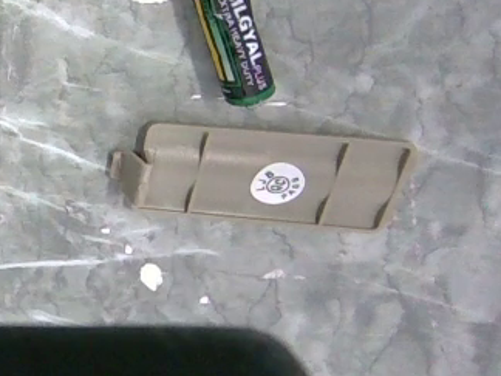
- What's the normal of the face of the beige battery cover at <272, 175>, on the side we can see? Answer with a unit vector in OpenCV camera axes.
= x=0.28, y=0.54, z=-0.80
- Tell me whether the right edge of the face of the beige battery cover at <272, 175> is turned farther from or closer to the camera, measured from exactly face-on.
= farther
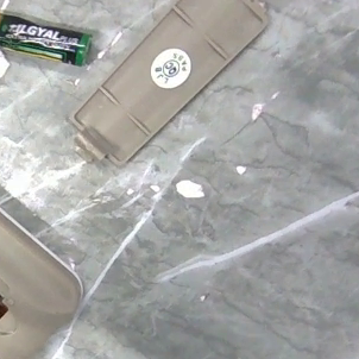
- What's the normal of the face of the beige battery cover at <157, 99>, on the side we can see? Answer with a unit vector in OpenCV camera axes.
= x=0.07, y=0.15, z=-0.99
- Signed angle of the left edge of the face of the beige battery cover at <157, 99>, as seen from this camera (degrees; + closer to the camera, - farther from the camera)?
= 2
